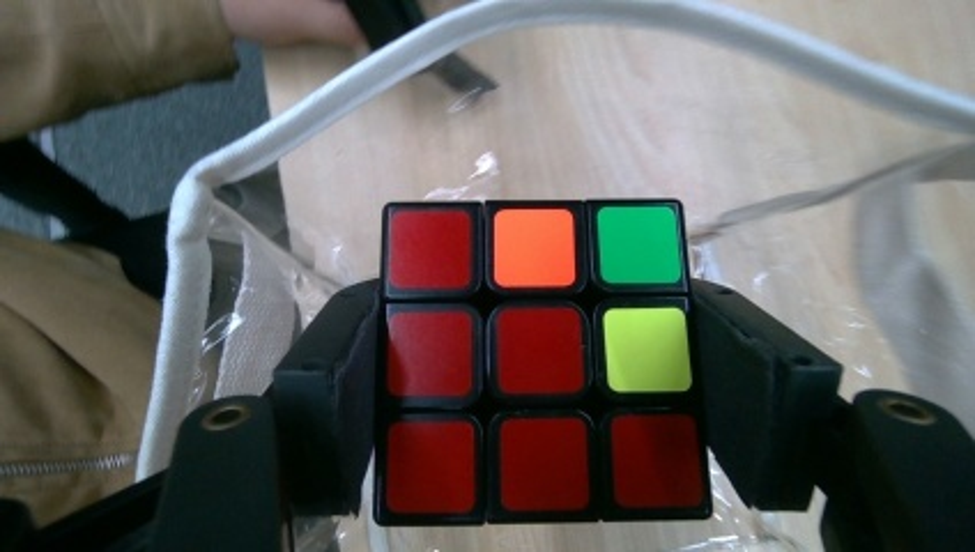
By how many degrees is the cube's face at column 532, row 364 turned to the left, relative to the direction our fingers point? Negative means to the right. 1
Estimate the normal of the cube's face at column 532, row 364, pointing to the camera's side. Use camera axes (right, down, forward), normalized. [-0.01, -0.22, -0.97]
